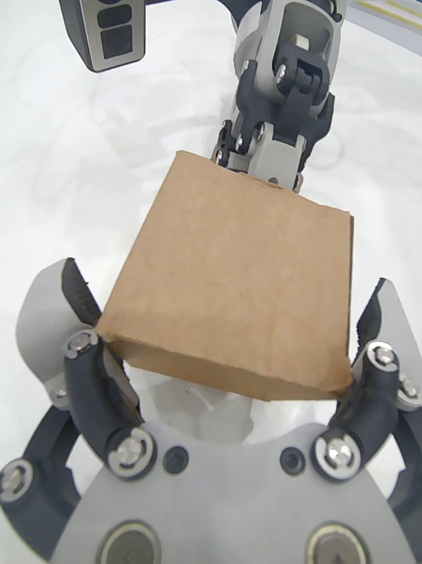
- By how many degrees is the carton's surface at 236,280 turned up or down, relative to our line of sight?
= 24° up
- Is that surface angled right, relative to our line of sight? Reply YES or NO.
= YES
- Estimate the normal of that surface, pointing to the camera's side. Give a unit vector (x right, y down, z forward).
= x=0.13, y=-0.39, z=-0.91
